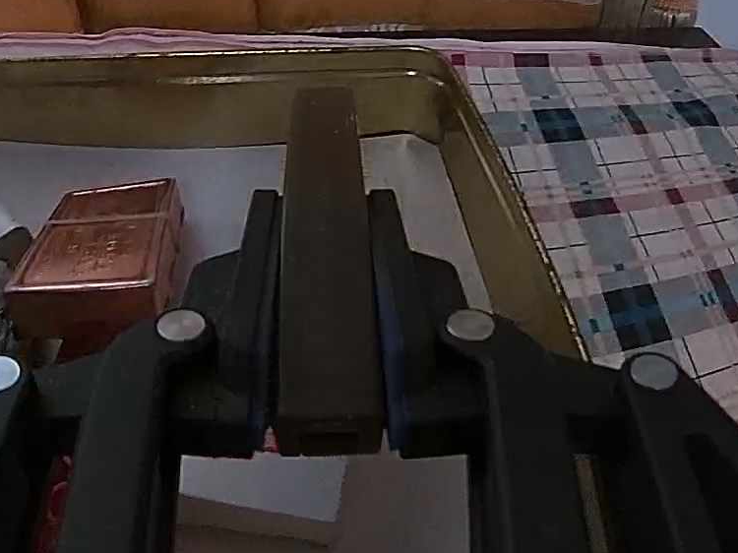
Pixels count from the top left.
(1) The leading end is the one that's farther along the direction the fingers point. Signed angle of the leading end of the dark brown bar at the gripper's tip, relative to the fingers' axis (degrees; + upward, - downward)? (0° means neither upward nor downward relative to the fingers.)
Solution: 13
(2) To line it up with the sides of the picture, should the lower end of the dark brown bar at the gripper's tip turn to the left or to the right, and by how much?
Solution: turn it to the left by 1°
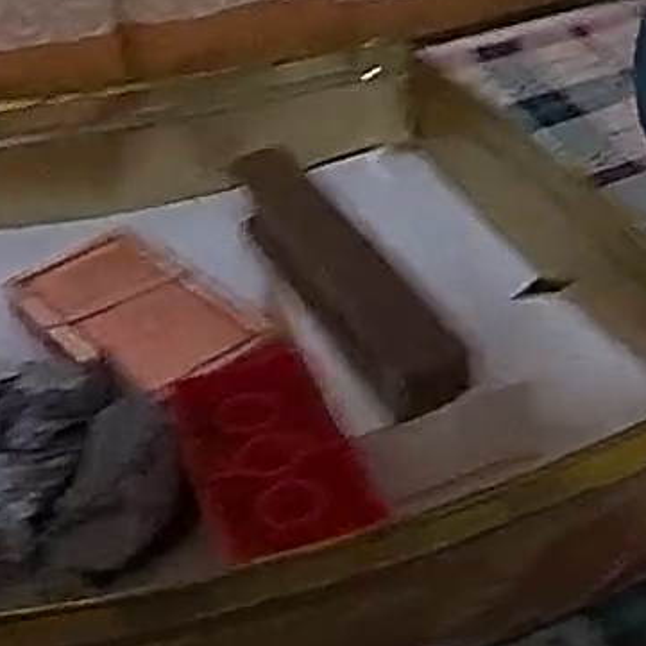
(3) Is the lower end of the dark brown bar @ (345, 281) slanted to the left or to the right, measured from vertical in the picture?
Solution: to the right
